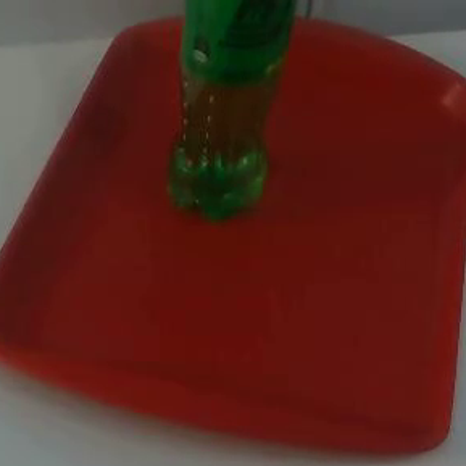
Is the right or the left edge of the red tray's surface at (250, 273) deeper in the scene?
right
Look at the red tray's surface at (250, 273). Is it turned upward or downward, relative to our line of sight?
up
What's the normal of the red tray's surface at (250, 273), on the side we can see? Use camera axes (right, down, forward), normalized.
x=0.13, y=-0.76, z=-0.64
